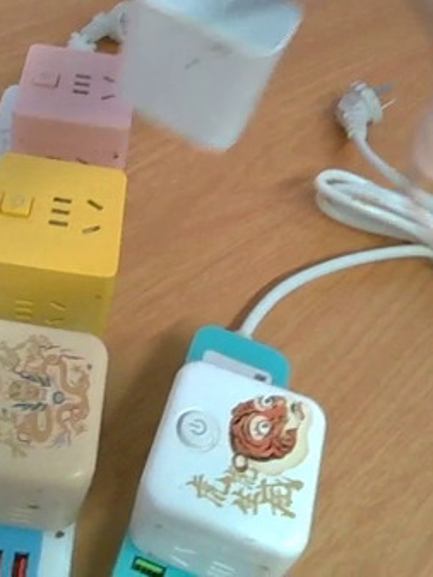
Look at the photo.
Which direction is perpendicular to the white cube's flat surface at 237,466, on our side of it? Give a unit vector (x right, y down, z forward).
[0.16, -0.55, -0.82]
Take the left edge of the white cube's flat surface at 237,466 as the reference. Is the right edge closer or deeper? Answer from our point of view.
deeper
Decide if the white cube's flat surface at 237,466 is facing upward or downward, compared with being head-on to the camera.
up
